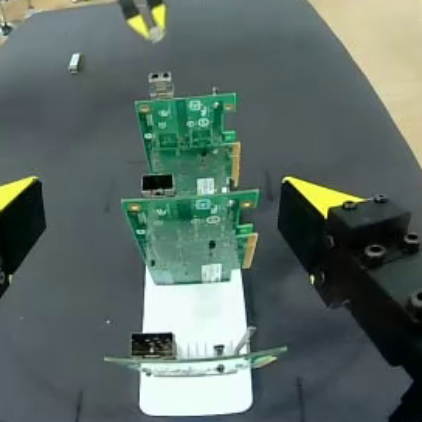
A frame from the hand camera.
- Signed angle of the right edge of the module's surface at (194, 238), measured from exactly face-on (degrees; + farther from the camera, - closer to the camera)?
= 6
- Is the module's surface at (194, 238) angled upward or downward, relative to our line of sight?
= down
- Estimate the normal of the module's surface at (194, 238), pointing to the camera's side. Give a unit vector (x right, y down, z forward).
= [0.08, 0.84, -0.54]
